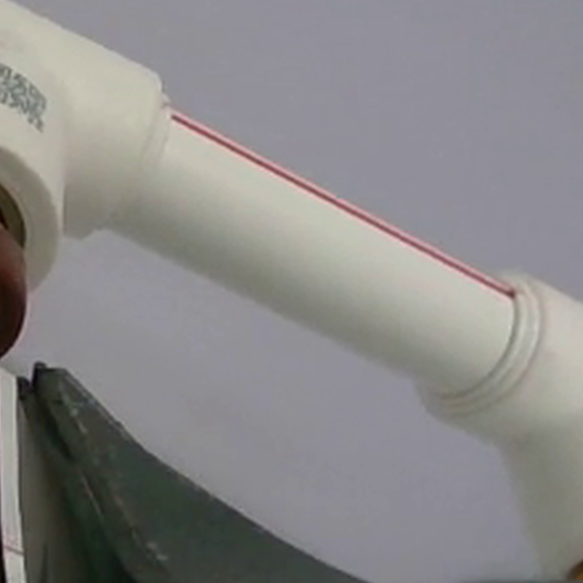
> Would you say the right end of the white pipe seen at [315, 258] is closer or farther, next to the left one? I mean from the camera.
Farther
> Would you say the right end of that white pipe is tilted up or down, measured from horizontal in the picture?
Down
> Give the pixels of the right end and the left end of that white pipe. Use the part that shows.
[501, 358] and [146, 167]
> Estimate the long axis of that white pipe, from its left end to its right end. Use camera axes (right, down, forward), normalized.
x=0.78, y=0.43, z=0.46
